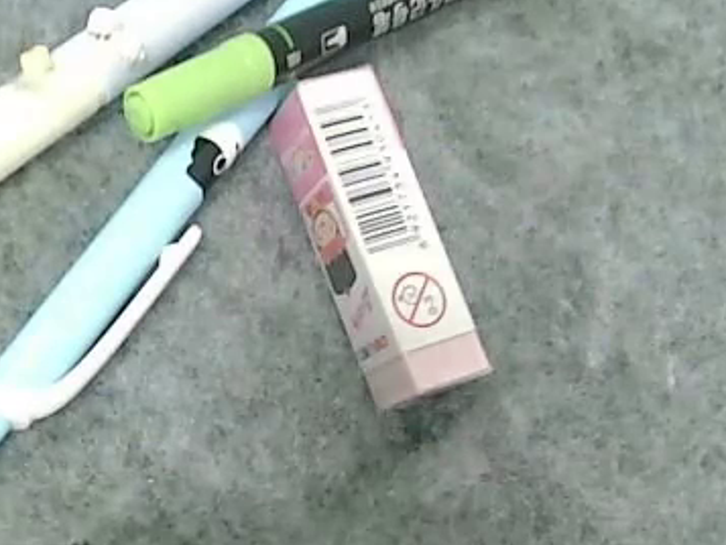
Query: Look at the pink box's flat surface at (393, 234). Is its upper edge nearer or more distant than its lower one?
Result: more distant
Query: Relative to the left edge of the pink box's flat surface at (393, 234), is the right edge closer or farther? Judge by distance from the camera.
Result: farther
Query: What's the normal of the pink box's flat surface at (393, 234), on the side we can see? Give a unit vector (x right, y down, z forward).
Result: [0.32, -0.31, -0.90]
